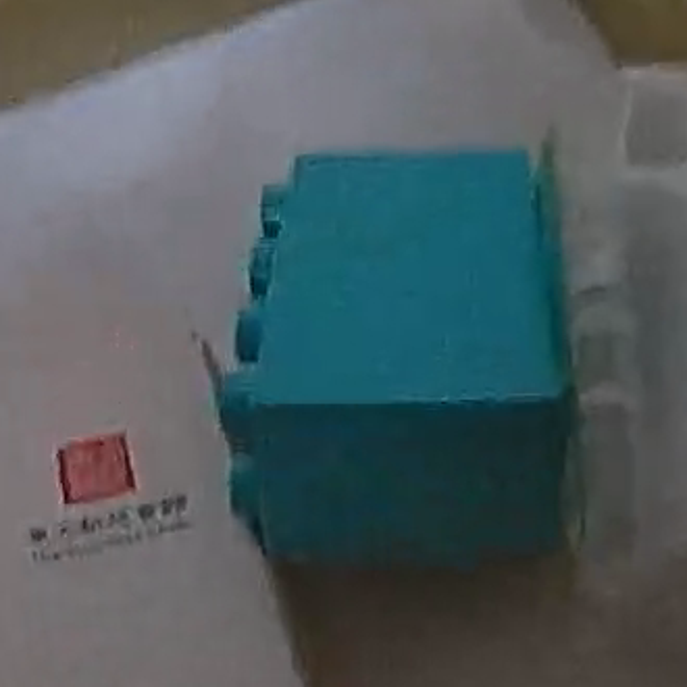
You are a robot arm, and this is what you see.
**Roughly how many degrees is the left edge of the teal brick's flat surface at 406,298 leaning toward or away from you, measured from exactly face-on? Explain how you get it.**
Normal (right, down, forward): (-0.09, -0.77, -0.63)
Result: 7 degrees away.

